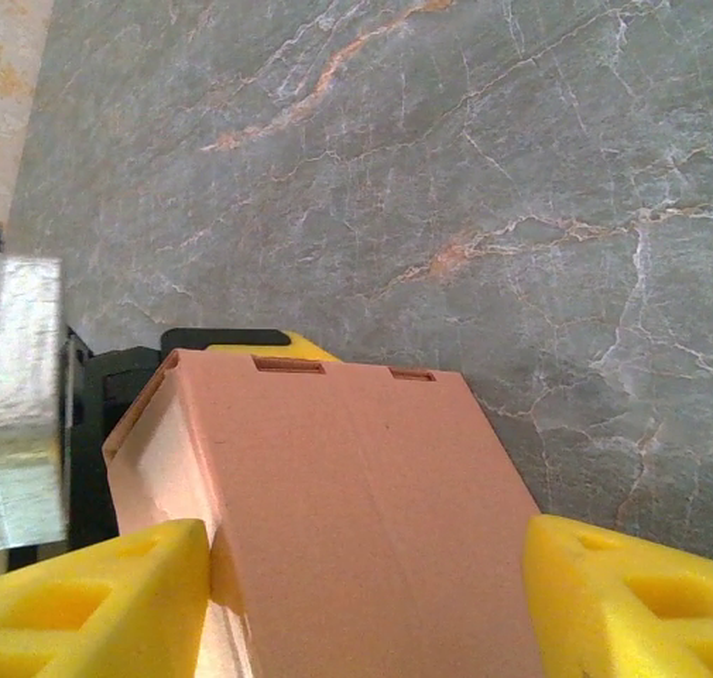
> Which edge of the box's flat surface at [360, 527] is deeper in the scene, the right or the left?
right
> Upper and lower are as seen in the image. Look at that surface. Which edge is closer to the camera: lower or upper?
lower
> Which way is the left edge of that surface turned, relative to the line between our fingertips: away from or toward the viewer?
toward
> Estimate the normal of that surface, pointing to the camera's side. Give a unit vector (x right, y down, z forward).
[0.52, -0.67, -0.53]
